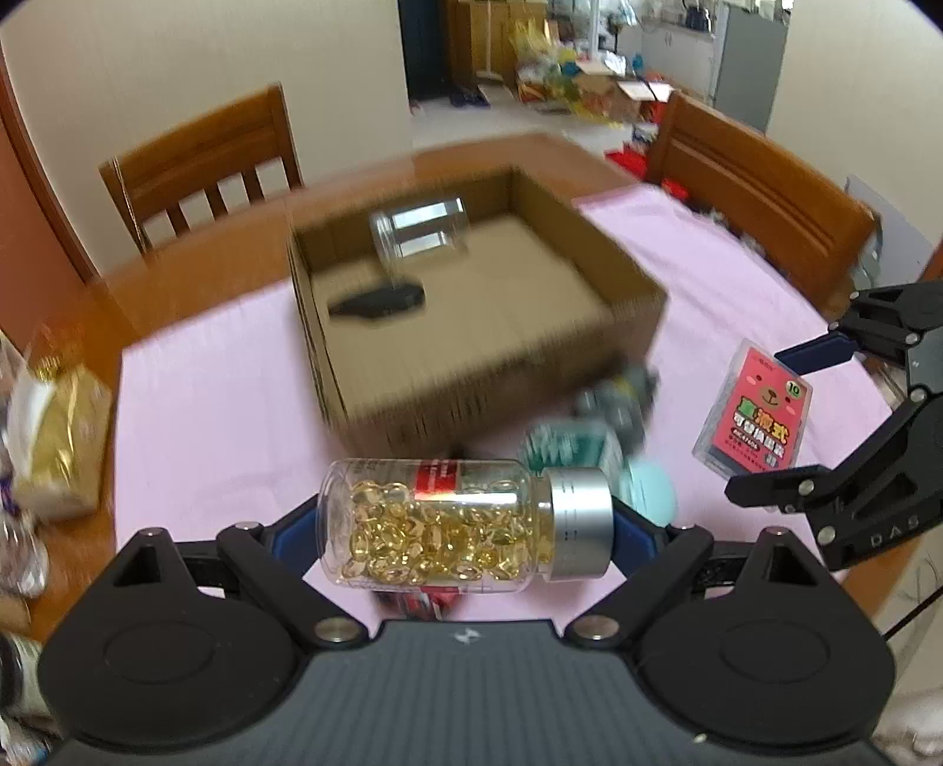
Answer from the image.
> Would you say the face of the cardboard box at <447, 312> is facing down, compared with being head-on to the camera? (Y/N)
N
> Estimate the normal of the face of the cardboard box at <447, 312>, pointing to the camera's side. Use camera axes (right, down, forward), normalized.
(-0.04, -0.62, -0.79)
